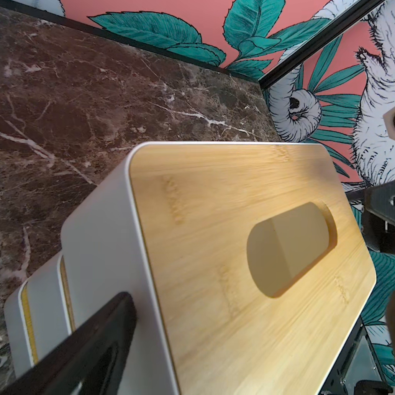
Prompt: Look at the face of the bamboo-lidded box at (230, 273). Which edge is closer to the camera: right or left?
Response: left

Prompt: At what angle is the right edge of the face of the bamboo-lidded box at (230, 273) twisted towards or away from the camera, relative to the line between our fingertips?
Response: away by 46°

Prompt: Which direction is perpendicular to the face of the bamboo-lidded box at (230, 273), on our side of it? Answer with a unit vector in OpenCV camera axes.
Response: x=0.57, y=-0.32, z=-0.76

